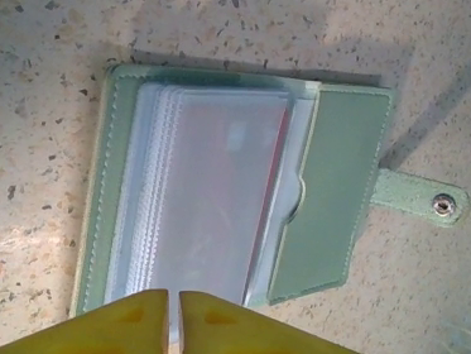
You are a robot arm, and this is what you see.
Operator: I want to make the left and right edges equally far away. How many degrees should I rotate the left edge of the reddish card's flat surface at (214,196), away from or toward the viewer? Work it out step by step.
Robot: Normal (right, down, forward): x=0.69, y=0.34, z=-0.64
Result: Turn it 45° away from the viewer.
